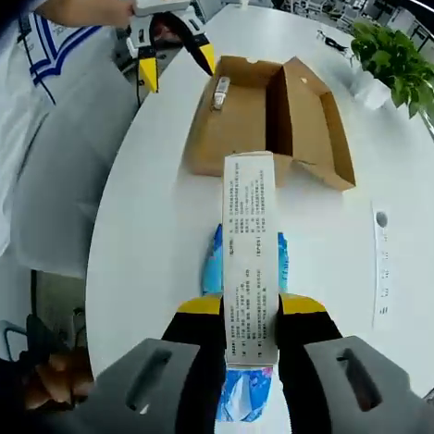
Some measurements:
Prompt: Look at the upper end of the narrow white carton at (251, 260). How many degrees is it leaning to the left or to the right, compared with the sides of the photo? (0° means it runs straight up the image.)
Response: 0°.

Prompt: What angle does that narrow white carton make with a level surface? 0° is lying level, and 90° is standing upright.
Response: 5°.

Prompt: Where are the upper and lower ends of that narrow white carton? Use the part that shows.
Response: (251, 152) and (250, 366)

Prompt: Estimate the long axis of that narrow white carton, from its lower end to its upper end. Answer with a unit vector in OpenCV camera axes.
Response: x=0.04, y=-0.98, z=0.20

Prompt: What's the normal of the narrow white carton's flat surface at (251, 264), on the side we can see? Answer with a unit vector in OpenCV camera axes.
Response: x=-0.20, y=-0.20, z=-0.96

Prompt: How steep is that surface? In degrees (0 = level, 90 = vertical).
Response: 12°.

